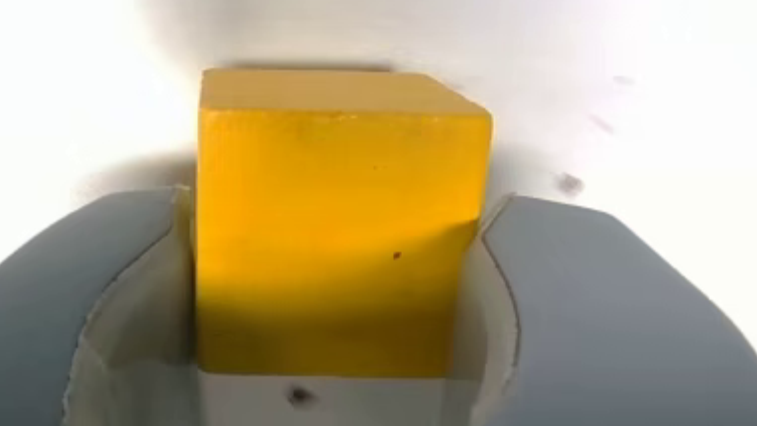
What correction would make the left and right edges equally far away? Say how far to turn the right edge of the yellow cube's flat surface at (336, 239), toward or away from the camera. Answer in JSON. {"turn": "toward", "degrees": 6}
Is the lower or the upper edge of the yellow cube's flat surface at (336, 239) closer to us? Upper
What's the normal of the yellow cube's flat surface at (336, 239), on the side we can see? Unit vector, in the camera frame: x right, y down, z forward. (0.14, 0.26, -0.96)
